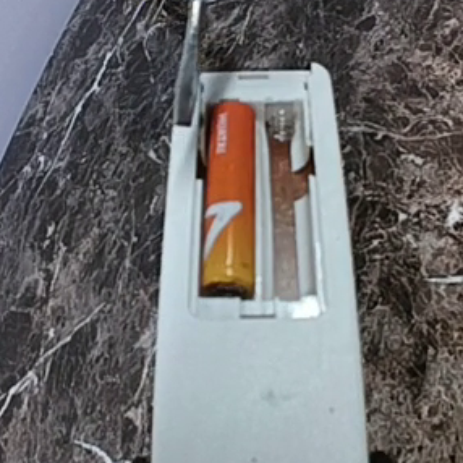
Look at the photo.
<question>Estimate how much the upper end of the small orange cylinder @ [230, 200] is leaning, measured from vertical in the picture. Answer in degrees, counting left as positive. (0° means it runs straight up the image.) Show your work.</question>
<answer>Ends: upper [232, 103]; lower [229, 298]
Result: -1</answer>
